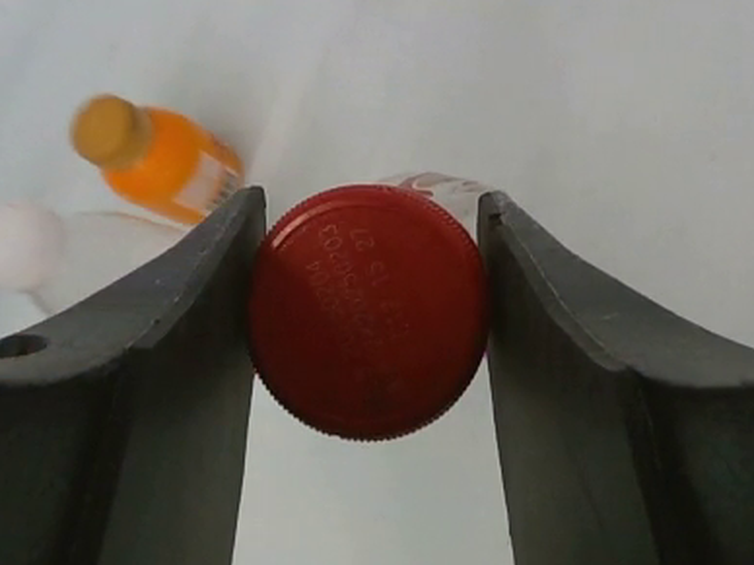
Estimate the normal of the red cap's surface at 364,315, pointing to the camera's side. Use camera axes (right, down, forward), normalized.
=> [-0.04, 0.07, -1.00]
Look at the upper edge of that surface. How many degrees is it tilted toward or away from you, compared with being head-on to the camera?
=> 6 deg toward
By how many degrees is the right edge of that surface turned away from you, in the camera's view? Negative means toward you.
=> -3
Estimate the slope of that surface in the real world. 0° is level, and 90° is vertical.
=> 21 deg
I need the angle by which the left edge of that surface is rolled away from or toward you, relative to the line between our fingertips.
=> 1 deg away
